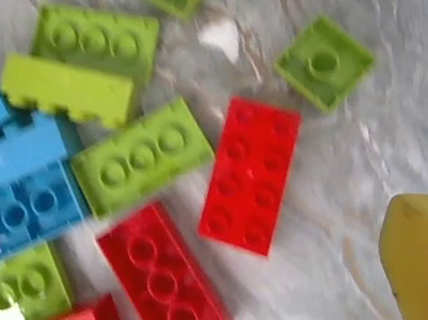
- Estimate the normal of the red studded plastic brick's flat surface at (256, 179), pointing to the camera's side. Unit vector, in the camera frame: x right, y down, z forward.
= x=-0.04, y=0.06, z=-1.00
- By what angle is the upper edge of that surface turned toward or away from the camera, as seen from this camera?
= toward by 5 deg
